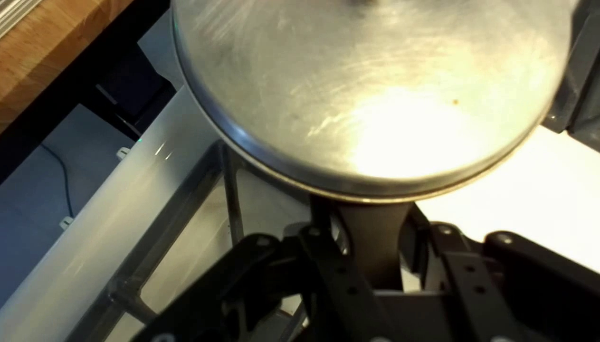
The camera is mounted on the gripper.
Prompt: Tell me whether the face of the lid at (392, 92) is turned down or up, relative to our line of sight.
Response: up

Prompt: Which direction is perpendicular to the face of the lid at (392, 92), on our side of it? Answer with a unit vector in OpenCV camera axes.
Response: (0.05, -0.12, -0.99)

